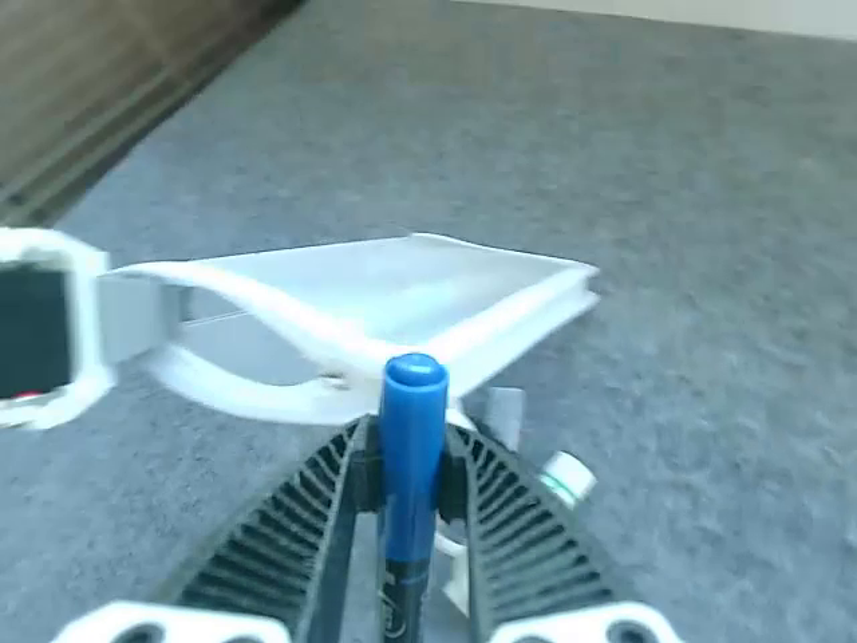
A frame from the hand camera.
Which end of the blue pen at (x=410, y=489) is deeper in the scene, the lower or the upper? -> The lower end.
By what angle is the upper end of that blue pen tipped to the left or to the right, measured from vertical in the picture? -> To the right by 4 degrees.
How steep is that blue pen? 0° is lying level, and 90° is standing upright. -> 53 degrees.
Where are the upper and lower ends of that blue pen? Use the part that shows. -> (x=419, y=354) and (x=400, y=642)
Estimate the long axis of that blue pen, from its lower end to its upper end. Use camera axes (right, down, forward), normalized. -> [0.06, -0.92, -0.39]
